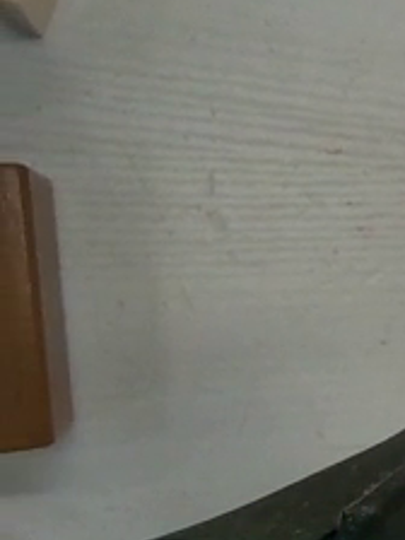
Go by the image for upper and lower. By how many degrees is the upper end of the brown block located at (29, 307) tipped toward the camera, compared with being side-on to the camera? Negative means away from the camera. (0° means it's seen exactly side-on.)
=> -1
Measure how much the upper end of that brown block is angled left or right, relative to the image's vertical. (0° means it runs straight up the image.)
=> left by 2°
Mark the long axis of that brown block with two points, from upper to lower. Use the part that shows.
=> (24, 165) and (35, 448)
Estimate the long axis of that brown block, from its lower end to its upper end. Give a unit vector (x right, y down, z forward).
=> (-0.03, -1.00, 0.05)
